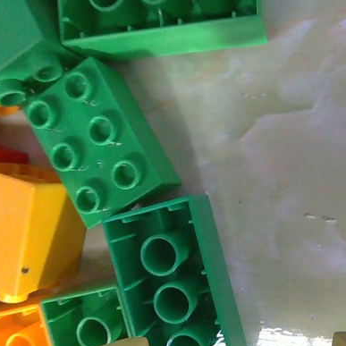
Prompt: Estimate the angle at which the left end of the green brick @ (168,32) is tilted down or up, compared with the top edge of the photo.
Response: 3° down

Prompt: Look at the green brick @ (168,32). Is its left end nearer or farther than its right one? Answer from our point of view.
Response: Farther

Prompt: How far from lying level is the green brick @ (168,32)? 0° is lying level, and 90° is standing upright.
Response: 4°

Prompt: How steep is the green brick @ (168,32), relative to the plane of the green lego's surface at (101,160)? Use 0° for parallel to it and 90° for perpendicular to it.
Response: 4°

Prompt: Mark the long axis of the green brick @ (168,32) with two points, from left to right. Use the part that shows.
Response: (62,38) and (267,27)

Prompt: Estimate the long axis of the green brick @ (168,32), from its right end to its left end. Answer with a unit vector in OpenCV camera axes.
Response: x=-0.95, y=0.00, z=0.30

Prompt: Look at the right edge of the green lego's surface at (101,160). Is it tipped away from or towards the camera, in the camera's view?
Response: Towards

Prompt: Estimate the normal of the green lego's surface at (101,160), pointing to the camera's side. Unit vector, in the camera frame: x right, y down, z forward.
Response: x=-0.36, y=-0.03, z=-0.93

